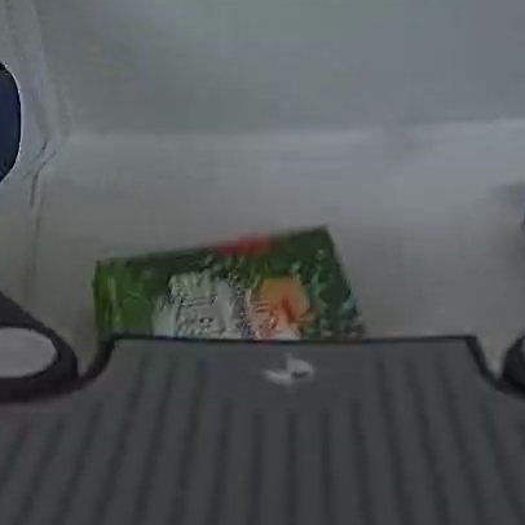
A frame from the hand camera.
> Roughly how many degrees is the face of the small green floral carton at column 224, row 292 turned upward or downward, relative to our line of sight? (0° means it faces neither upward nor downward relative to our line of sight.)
Upward by 30°.
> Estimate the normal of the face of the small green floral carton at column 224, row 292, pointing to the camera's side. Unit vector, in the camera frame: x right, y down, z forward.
(0.02, -0.53, -0.85)
